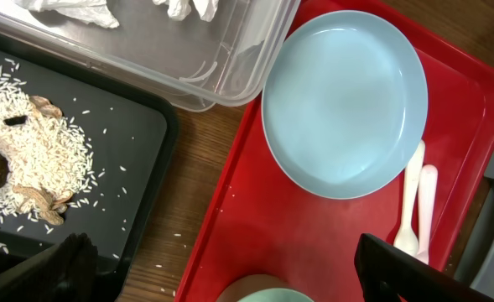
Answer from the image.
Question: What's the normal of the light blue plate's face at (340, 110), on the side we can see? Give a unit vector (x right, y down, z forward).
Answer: (0.26, 0.11, -0.96)

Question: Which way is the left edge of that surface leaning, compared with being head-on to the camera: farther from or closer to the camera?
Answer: Closer.

